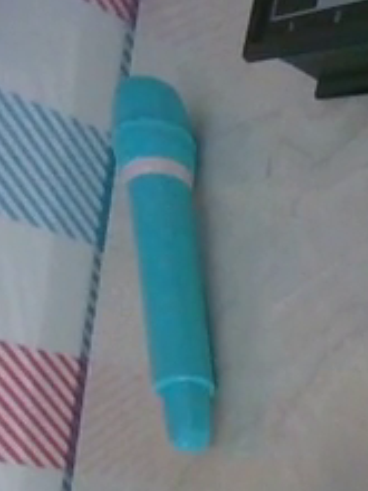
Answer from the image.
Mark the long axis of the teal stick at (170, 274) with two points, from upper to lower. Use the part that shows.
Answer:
(143, 75) and (194, 452)
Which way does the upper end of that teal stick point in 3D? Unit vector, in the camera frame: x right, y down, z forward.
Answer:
x=-0.06, y=-0.84, z=0.55
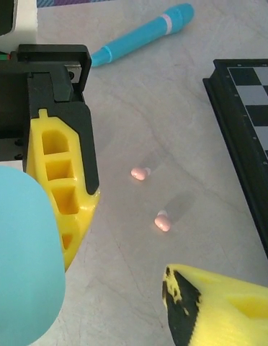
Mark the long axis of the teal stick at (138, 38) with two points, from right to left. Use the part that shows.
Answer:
(194, 10) and (90, 62)
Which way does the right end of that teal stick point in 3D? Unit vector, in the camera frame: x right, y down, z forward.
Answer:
x=0.76, y=-0.49, z=0.43
